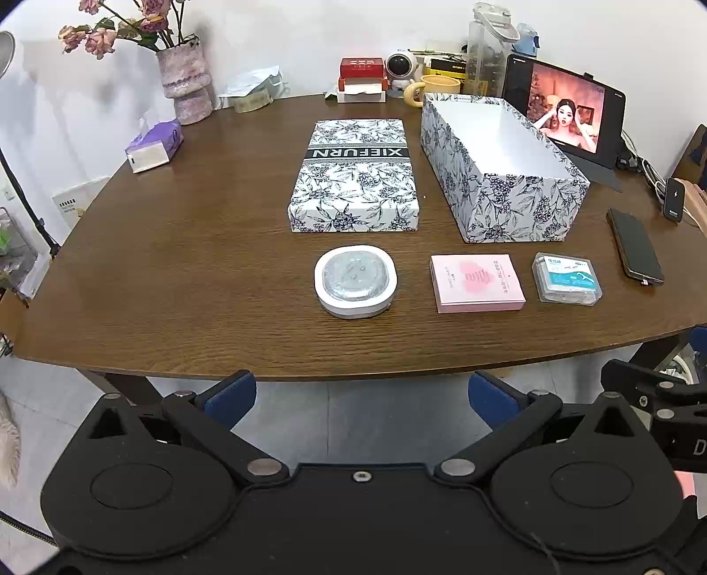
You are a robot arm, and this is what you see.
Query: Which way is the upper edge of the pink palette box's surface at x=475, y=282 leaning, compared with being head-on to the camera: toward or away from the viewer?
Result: Away from the viewer.
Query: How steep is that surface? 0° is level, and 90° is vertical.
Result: 1°.
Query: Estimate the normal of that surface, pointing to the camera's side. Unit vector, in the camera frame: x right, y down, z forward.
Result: (-0.05, -0.61, -0.79)
